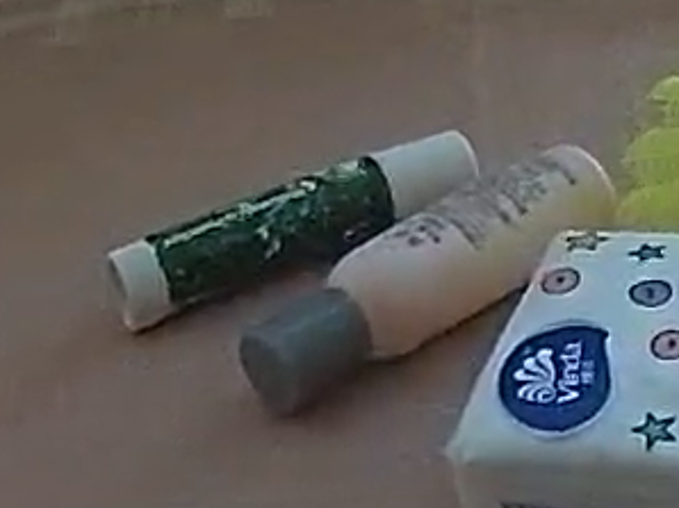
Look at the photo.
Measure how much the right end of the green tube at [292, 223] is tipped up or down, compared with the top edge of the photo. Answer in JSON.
{"direction": "up", "degrees": 21}
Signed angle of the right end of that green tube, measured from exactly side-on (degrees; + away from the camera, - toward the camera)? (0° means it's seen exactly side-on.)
18
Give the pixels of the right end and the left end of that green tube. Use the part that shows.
[476, 158] and [113, 298]
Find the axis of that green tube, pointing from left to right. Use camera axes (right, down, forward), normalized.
x=0.89, y=-0.32, z=0.32
